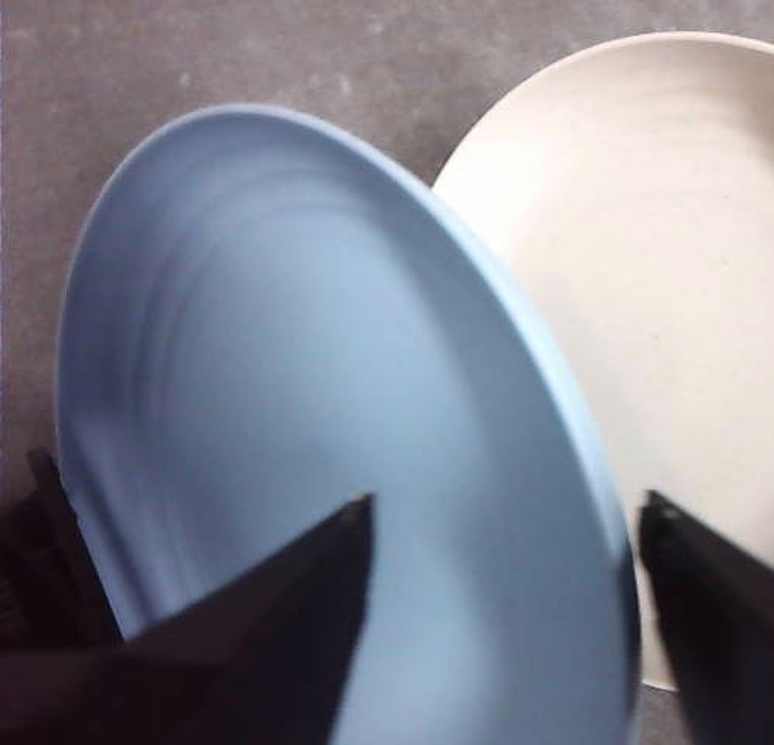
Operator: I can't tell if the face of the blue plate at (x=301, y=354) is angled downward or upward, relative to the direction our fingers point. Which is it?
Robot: up
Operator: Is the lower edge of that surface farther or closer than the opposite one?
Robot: farther
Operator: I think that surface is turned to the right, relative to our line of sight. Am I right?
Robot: no
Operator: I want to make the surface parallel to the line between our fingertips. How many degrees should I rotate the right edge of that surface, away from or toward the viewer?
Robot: turn it 30 deg away from the viewer
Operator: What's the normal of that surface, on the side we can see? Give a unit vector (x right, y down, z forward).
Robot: (-0.63, 0.16, -0.75)
